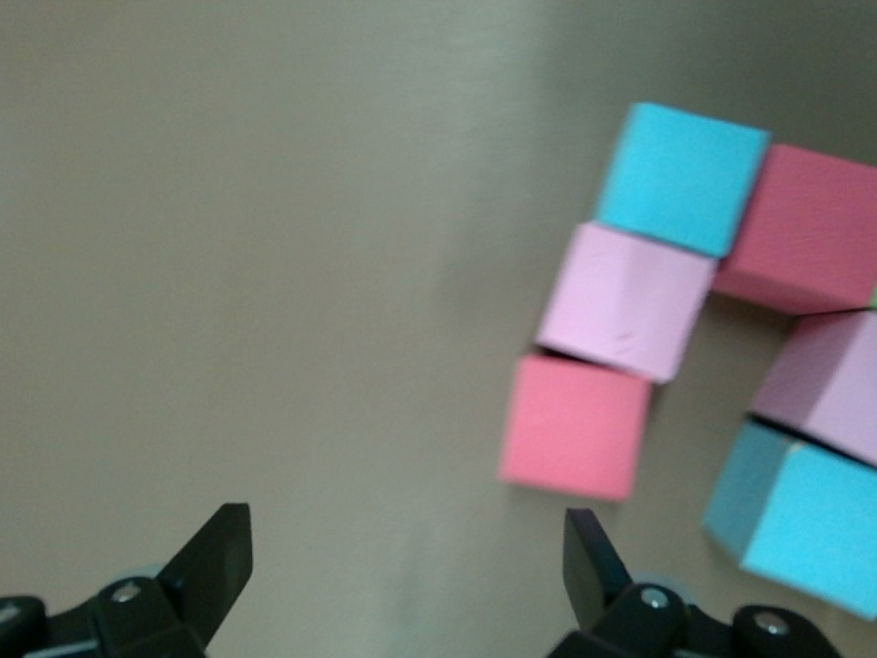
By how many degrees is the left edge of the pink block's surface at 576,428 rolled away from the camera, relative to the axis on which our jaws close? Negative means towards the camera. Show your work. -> Normal (right, down, forward): (-0.14, -0.02, -0.99)
Line between the fingertips: (1.00, -0.02, -0.01)
Result: 7
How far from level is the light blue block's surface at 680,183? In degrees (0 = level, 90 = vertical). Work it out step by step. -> Normal (right, down, forward): (-0.21, 0.09, -0.97)
Up: (-0.15, -0.02, -0.99)
Result: 7 degrees.
